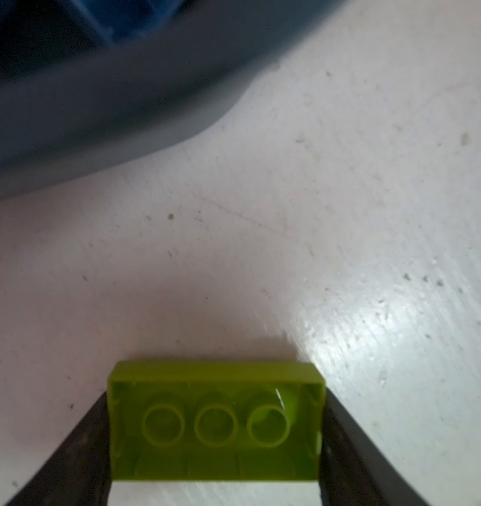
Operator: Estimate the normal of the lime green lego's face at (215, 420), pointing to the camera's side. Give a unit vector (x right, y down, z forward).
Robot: x=0.13, y=0.16, z=-0.98
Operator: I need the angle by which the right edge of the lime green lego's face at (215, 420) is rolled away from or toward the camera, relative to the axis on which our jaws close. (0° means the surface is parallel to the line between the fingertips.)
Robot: 1 degree away
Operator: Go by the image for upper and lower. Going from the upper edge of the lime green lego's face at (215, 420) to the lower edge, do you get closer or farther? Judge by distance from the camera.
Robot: farther
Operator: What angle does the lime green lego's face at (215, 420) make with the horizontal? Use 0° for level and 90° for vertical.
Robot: 1 degree
